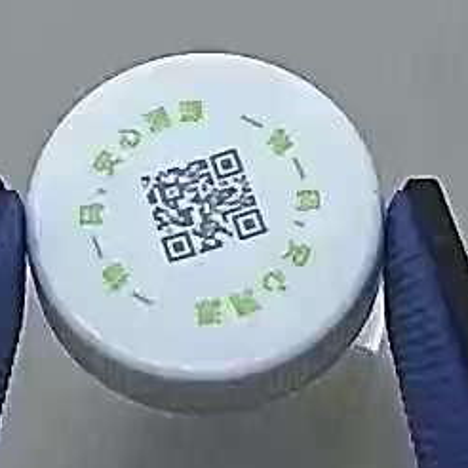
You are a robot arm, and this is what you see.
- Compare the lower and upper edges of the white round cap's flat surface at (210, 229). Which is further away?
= upper
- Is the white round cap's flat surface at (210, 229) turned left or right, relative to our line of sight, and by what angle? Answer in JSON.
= {"direction": "left", "degrees": 1}
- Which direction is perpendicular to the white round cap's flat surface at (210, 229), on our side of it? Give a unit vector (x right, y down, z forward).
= (0.00, -0.41, -0.91)
